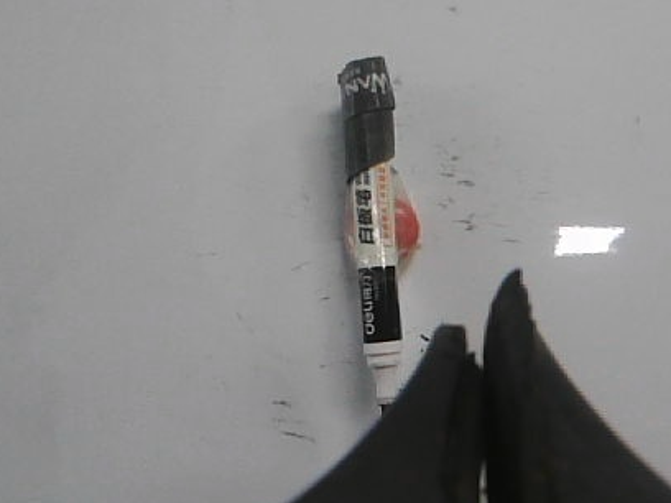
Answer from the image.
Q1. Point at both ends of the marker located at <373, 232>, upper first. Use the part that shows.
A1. <361, 58> and <385, 410>

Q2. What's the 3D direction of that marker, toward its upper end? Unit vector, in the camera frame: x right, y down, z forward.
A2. (-0.07, -1.00, 0.04)

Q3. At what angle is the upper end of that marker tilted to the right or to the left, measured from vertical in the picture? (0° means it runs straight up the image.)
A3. Left by 4°

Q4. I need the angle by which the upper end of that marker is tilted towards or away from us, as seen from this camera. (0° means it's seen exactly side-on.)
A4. Away by 3°

